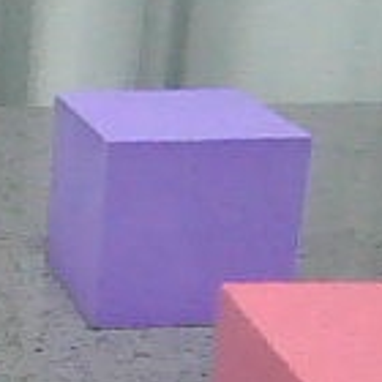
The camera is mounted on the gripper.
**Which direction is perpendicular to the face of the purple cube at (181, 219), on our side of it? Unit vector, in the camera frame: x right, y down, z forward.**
x=0.32, y=0.33, z=-0.89

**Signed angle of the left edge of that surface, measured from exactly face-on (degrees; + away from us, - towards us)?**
-19

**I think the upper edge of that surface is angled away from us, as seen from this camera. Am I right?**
no

